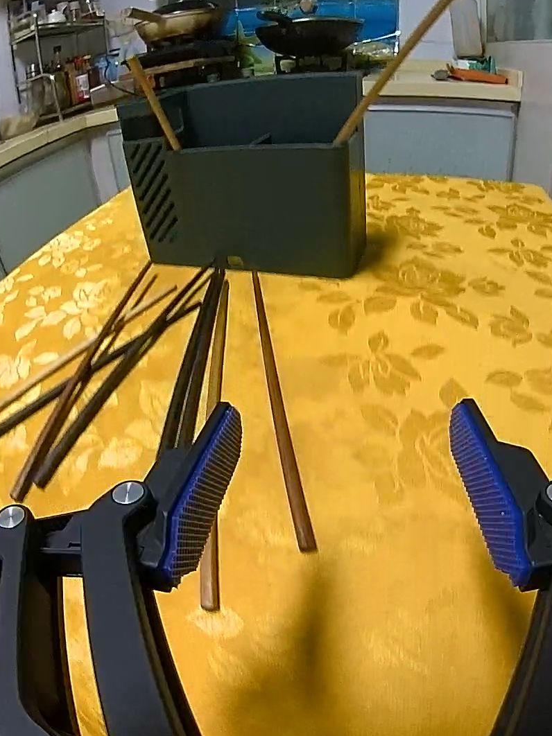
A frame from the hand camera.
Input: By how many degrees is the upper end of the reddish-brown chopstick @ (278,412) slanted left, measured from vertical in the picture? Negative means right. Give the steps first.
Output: Ends: upper (254,271); lower (309,552)
Result: 11
